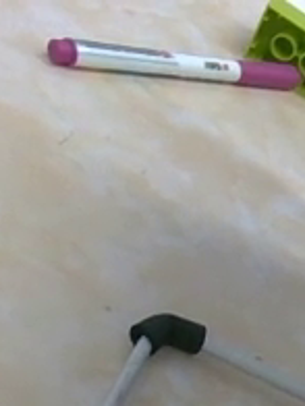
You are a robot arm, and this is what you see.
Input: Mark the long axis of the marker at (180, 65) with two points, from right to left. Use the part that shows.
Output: (301, 79) and (49, 51)
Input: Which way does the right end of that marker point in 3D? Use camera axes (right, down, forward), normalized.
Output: (0.79, -0.07, 0.61)
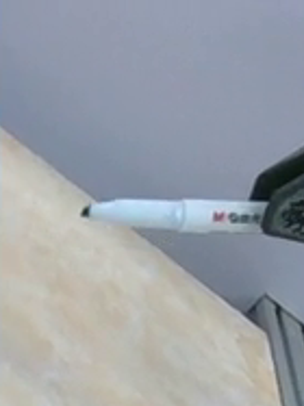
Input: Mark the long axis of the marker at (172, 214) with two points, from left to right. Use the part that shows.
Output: (83, 211) and (264, 218)
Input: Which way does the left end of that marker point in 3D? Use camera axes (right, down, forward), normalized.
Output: (-0.98, -0.07, -0.17)
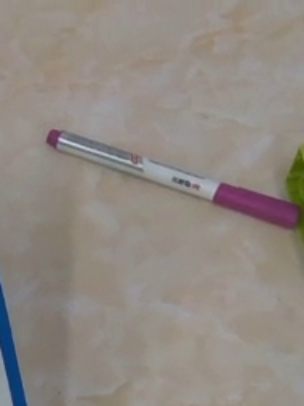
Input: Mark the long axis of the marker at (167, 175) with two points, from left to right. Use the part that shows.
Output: (47, 136) and (299, 219)
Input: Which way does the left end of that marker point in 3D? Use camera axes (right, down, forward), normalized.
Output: (-0.91, -0.37, 0.20)
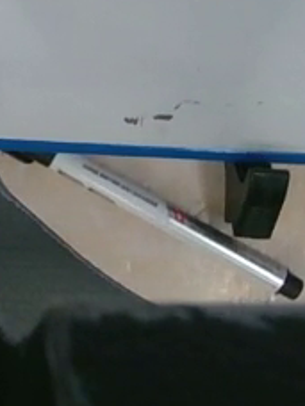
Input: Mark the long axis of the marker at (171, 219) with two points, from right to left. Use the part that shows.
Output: (302, 288) and (53, 156)
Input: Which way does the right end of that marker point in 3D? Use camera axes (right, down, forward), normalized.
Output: (0.86, 0.45, 0.24)
